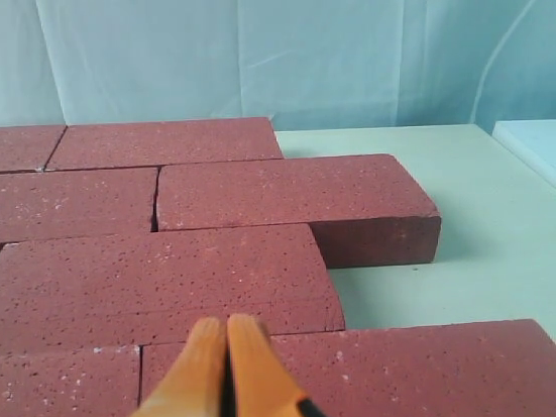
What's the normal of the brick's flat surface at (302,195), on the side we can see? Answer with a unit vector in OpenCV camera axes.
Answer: [0.03, -0.85, -0.52]
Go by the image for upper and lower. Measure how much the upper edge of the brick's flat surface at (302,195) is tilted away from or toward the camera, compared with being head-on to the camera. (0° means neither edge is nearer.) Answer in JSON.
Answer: {"direction": "away", "degrees": 60}
